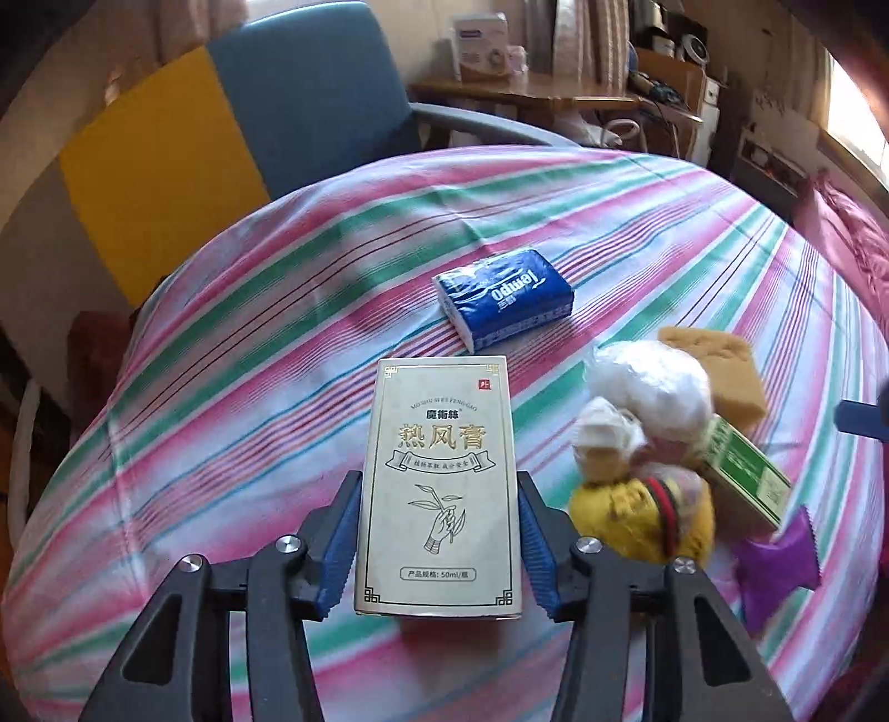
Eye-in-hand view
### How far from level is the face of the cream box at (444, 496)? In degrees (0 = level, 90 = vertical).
4 degrees

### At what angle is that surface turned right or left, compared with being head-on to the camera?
2 degrees left

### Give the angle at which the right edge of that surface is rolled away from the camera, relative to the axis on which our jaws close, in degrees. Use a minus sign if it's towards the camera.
-4

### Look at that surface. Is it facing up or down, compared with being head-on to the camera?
up

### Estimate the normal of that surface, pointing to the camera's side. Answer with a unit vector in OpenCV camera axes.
x=-0.04, y=-0.61, z=-0.79

